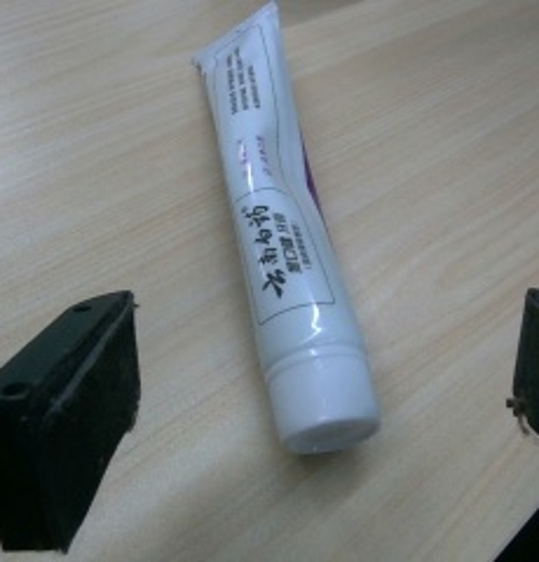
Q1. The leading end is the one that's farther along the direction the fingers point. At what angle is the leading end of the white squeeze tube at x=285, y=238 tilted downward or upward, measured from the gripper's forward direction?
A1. 37 degrees up

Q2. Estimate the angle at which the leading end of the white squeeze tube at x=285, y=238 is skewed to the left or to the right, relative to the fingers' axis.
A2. 13 degrees left

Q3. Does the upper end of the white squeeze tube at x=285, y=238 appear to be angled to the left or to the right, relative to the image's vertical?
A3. Left

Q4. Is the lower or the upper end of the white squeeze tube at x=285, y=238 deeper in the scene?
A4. Upper

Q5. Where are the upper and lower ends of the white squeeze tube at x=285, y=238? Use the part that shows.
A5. x=232, y=12 and x=334, y=450

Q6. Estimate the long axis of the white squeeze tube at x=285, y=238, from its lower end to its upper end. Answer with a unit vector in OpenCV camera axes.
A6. [-0.16, -0.80, 0.58]

